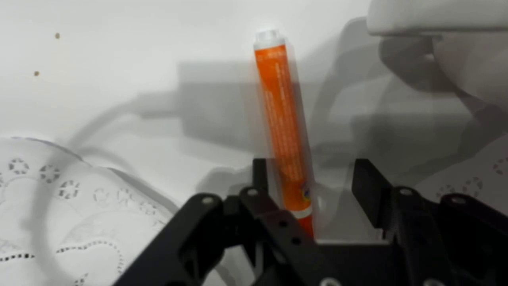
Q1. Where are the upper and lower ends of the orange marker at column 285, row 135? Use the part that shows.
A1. column 266, row 30 and column 304, row 238

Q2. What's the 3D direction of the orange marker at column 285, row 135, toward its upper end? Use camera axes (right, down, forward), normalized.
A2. x=-0.21, y=-0.92, z=-0.34

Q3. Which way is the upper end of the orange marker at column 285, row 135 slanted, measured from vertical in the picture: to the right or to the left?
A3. To the left.

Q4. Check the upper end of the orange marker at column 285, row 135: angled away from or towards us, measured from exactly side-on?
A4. Towards us.

